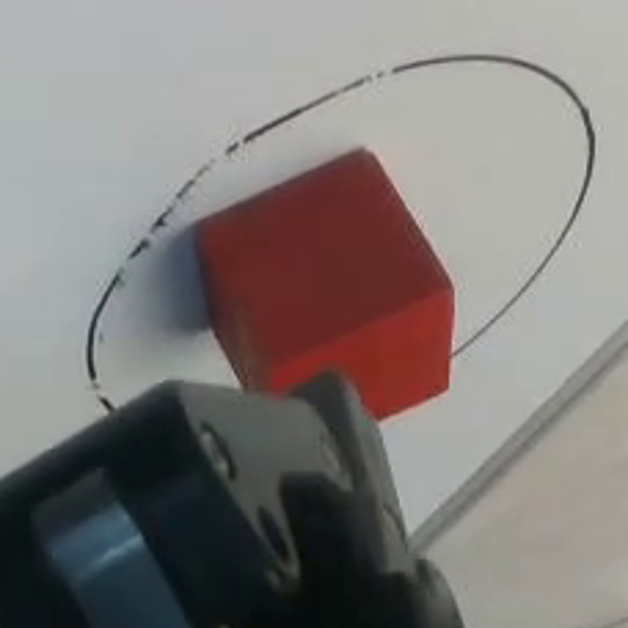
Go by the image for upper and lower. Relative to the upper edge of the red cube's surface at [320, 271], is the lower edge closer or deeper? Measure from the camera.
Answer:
Closer.
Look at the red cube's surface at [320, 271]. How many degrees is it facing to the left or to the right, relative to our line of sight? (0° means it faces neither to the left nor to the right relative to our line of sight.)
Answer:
Left by 8°.
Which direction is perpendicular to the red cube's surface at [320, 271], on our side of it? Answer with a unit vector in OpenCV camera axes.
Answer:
(-0.12, -0.53, -0.84)
